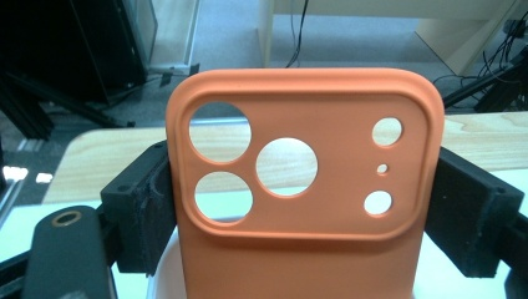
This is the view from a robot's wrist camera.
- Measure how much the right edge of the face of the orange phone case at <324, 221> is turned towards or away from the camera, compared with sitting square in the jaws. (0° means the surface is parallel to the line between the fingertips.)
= Towards by 3 degrees.
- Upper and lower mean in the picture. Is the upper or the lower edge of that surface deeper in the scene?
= Lower.
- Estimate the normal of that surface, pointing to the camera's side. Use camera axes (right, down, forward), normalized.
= x=-0.05, y=0.24, z=-0.97
